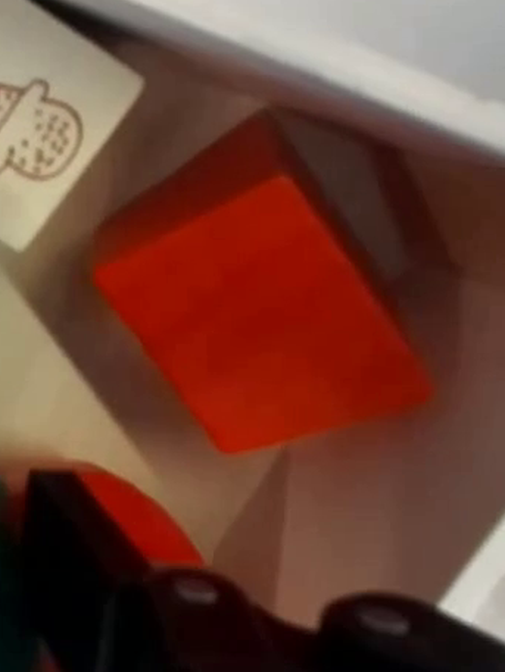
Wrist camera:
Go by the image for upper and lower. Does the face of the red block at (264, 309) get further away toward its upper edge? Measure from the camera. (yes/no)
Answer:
No.
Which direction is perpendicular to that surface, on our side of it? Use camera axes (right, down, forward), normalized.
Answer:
x=0.01, y=0.41, z=-0.91
